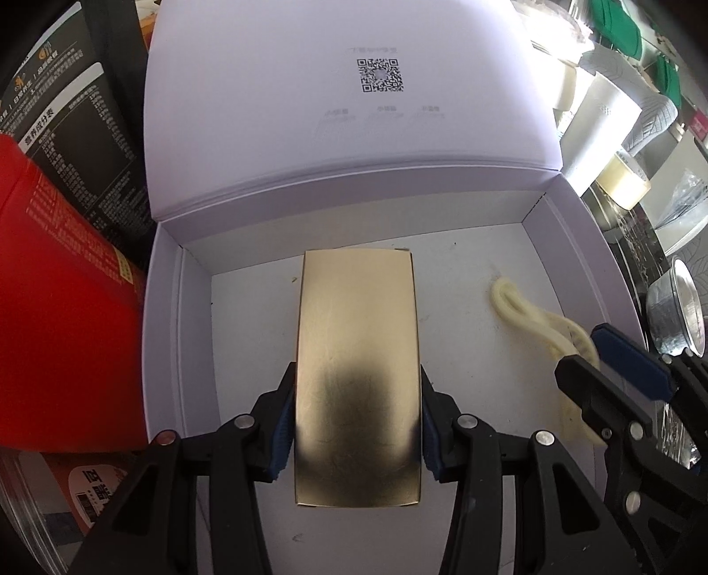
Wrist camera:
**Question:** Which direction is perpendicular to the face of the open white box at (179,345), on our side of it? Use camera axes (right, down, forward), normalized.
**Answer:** [0.98, -0.19, 0.05]

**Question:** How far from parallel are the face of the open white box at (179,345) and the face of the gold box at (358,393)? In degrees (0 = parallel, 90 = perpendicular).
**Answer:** 88°

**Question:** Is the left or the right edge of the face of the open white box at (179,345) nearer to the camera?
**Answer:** the left edge

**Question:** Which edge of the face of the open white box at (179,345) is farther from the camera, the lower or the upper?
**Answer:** the upper edge

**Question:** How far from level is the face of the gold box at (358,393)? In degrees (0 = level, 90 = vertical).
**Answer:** 1°

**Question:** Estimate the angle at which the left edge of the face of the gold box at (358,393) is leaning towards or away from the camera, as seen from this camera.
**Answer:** 1° towards the camera

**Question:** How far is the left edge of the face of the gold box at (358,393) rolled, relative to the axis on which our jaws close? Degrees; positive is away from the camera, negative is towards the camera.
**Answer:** 1

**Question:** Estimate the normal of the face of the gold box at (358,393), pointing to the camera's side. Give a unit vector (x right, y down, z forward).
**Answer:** [0.01, -0.40, -0.92]

